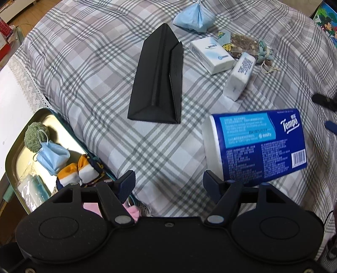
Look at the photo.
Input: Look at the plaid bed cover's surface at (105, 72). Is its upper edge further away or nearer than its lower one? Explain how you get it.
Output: Normal (right, down, forward): [0.07, -0.19, -0.98]
Result: further away
